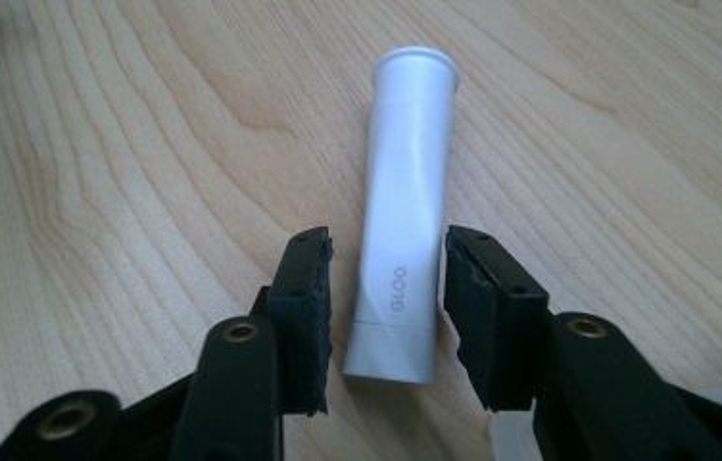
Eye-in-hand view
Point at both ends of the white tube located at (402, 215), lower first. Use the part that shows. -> (388, 378) and (417, 47)
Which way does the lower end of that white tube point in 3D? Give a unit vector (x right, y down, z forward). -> (-0.11, 0.94, -0.31)
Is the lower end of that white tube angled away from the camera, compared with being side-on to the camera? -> no
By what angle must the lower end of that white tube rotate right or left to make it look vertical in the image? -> turn it right by 5°
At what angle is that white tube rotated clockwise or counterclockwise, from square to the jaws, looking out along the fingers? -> clockwise by 8°
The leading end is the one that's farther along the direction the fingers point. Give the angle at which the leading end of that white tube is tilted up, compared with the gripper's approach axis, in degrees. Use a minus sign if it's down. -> 54
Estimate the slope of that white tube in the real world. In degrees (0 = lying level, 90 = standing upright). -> 3°
